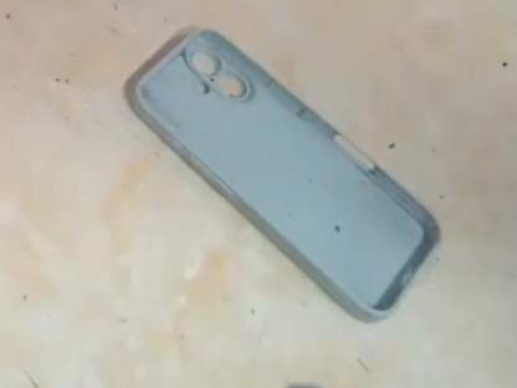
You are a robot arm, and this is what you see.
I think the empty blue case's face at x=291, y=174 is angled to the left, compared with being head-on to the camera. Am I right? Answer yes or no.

no

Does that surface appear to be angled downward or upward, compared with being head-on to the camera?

upward

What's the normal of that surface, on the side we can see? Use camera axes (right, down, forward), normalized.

(0.43, -0.47, -0.77)

